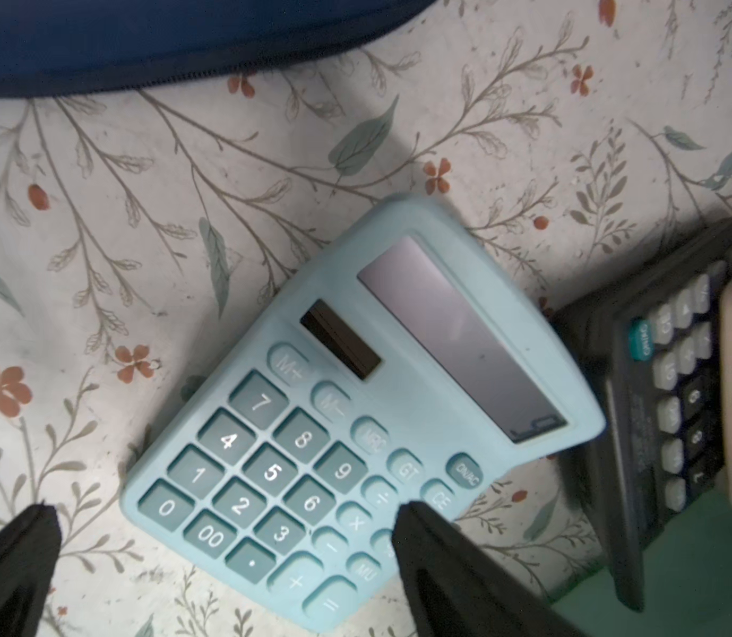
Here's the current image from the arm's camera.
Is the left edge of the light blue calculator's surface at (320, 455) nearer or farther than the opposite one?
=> Nearer.
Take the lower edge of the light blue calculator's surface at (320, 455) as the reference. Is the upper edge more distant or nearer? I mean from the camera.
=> Nearer.
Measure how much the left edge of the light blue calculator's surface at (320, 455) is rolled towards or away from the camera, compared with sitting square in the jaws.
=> 4 degrees towards.
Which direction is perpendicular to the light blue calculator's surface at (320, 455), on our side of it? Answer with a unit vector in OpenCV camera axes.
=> (0.43, 0.27, -0.86)
